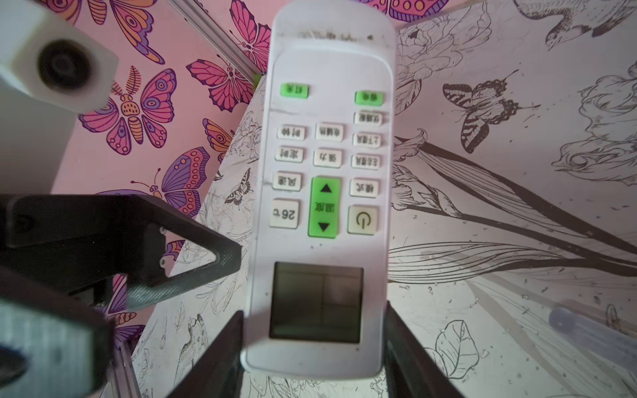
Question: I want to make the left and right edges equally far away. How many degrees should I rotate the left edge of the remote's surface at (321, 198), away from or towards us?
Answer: Turn it away from us by 1°

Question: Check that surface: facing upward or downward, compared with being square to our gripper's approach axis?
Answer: Up

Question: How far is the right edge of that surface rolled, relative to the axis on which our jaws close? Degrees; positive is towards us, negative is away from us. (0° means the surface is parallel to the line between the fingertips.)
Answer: 2

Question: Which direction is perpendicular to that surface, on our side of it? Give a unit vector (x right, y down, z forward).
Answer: (0.00, -0.08, -1.00)

